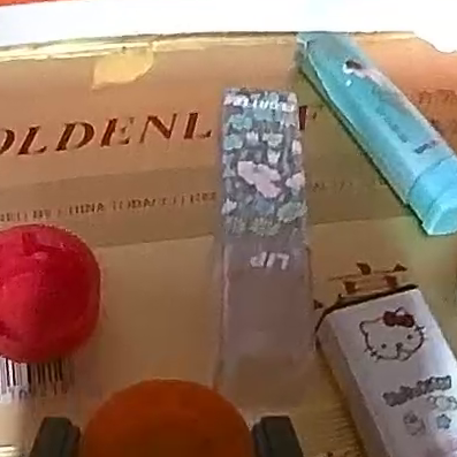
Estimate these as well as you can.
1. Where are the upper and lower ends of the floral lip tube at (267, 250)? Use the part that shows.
(263, 89) and (267, 411)
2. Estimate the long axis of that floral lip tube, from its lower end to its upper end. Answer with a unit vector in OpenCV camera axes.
[0.02, -0.81, 0.59]
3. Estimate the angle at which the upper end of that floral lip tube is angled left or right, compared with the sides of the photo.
Left by 1 degree.
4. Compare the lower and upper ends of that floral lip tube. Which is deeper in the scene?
The upper end.
